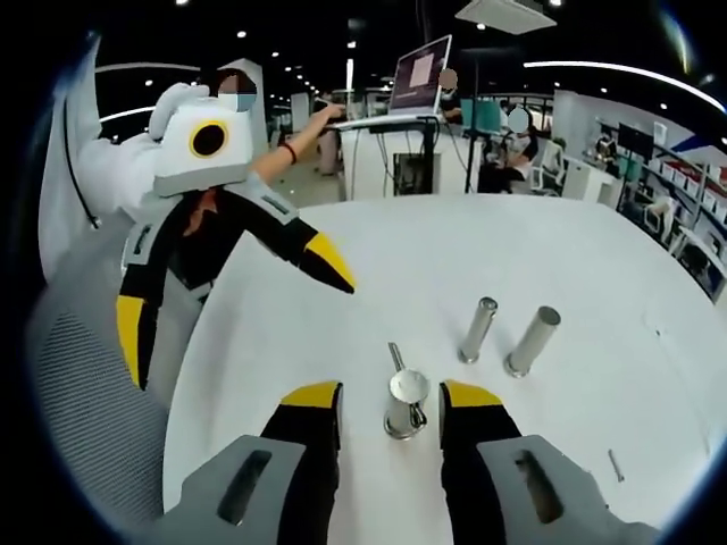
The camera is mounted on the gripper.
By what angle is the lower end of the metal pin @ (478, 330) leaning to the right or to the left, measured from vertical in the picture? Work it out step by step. Ends: lower (463, 362); upper (490, 298)
Result: 23° to the left
